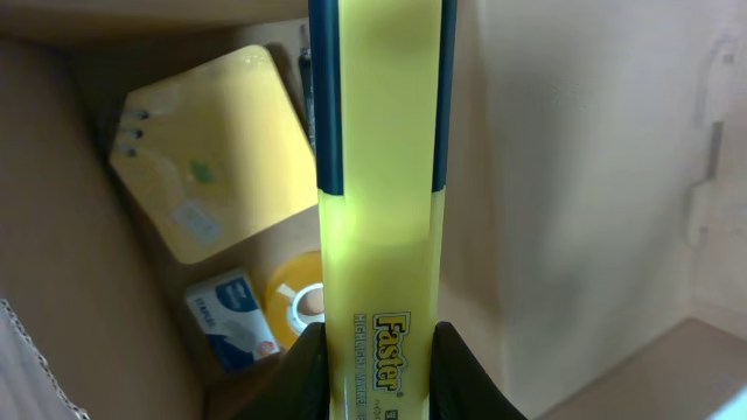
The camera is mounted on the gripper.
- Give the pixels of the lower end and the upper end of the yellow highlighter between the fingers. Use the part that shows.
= x=383, y=419 and x=377, y=0
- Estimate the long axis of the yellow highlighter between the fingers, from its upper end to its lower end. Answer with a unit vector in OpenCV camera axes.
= [0.02, 0.93, 0.36]
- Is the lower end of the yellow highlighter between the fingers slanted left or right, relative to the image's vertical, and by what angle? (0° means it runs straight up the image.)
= 1° right.
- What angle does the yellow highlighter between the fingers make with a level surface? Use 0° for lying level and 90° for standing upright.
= 4°.
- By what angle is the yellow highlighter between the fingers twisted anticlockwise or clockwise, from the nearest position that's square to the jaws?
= 2° anticlockwise.
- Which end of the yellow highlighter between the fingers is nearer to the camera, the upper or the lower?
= Upper.
